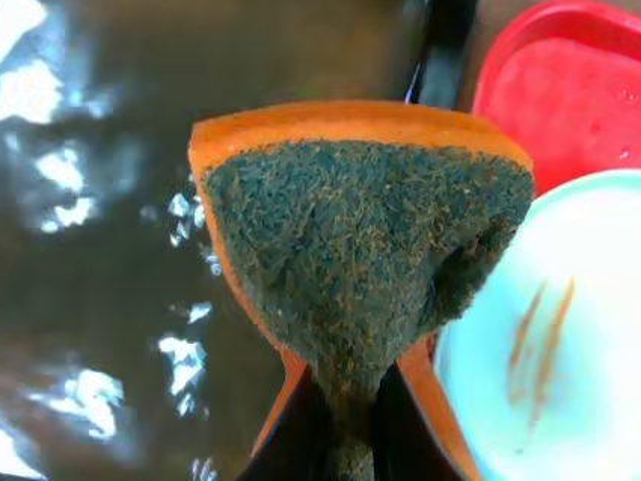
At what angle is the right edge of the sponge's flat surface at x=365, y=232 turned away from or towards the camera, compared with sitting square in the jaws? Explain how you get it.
Normal (right, down, forward): (0.02, 0.23, -0.97)
Line between the fingertips: (1.00, 0.01, -0.07)
Result: 5° away from the camera
